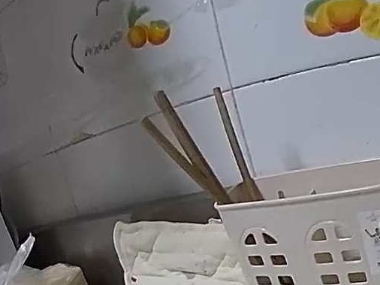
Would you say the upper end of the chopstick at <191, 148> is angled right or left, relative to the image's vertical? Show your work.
Ends: upper <156, 91>; lower <227, 203>
Result: left
